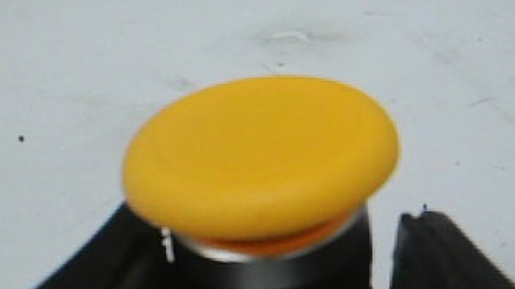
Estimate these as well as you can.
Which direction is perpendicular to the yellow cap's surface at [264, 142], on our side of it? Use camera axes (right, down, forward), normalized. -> [-0.05, -0.81, -0.59]
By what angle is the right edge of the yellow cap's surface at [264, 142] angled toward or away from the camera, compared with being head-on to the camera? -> toward by 4 deg
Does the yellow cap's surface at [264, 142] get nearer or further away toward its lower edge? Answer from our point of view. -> nearer
